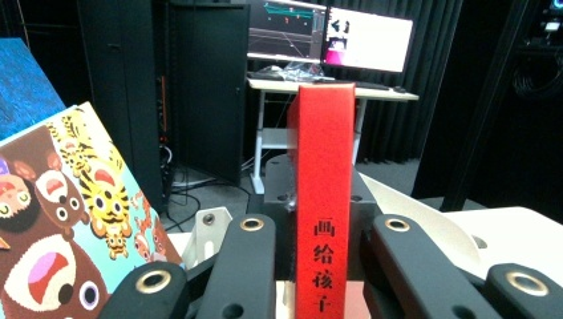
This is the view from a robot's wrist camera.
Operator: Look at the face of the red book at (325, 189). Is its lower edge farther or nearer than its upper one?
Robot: Farther
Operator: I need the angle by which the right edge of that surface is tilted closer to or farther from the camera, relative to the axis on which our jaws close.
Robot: 0°
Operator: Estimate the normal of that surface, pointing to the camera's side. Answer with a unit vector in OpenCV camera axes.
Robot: x=-0.01, y=0.12, z=-0.99
